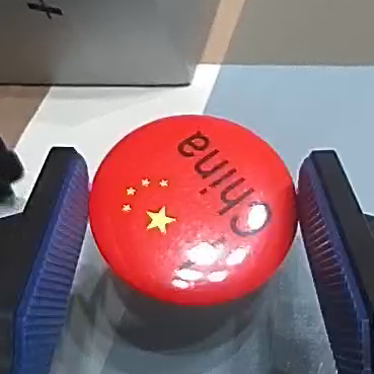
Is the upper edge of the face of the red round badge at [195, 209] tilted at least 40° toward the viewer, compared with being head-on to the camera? nope
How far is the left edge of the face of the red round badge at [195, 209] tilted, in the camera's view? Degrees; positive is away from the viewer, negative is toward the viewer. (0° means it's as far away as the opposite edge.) -2
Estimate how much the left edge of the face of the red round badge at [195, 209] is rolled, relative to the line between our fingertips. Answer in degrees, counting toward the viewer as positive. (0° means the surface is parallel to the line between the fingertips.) 2
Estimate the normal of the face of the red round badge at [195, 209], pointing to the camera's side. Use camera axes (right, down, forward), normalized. x=0.02, y=-0.43, z=-0.90
